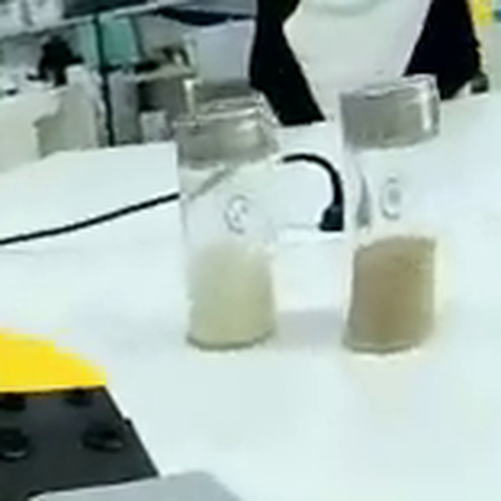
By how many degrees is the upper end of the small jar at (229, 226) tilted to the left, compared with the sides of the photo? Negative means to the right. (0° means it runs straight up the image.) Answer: 1
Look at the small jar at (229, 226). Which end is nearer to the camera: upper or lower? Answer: upper
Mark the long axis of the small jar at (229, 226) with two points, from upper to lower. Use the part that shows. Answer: (223, 105) and (227, 347)
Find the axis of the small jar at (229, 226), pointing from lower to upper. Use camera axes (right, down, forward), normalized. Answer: x=-0.04, y=-0.95, z=-0.30
